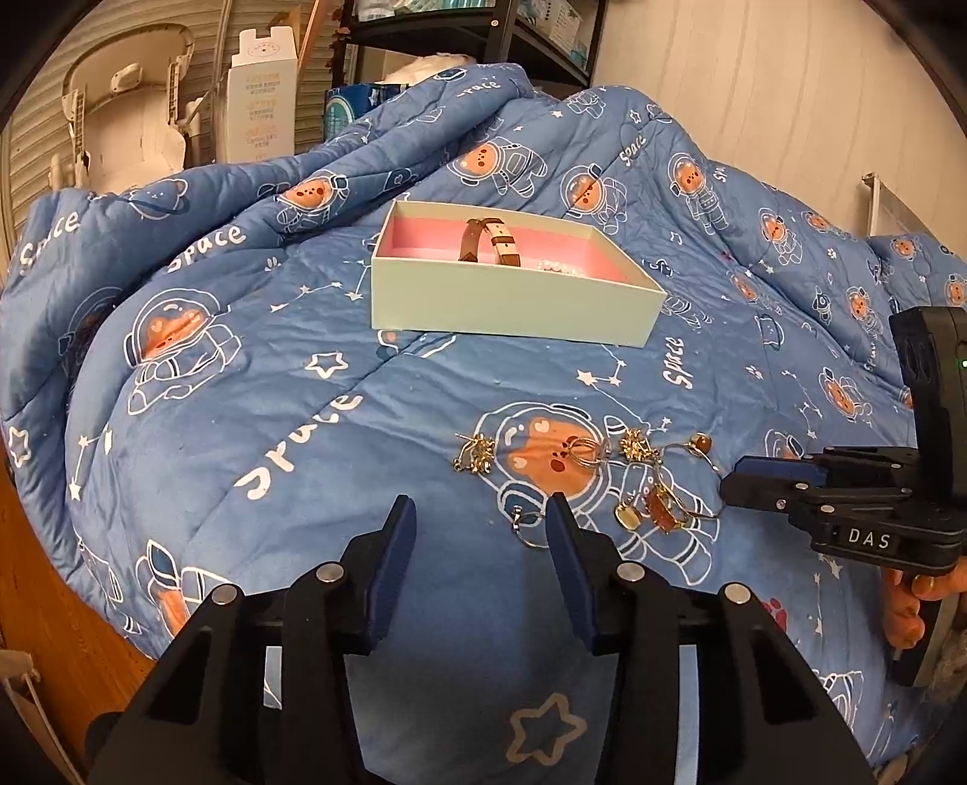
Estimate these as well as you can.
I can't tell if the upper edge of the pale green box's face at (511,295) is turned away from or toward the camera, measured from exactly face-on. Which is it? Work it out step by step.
Normal (right, down, forward): x=0.12, y=0.67, z=-0.73
Result: toward
